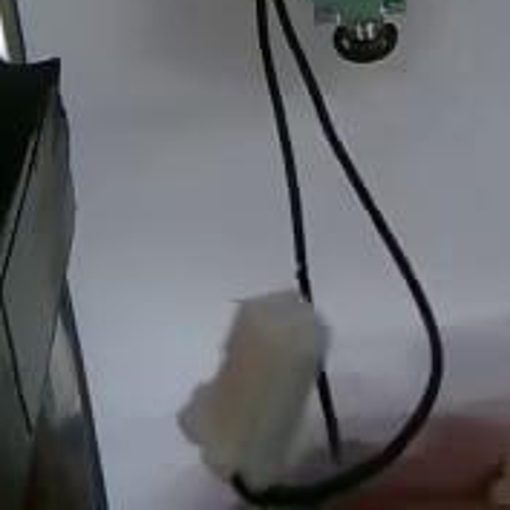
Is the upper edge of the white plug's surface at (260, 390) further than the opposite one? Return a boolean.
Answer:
False
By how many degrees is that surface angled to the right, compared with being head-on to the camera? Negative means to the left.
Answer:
3
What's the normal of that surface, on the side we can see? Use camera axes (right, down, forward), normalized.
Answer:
(0.02, 0.78, -0.62)
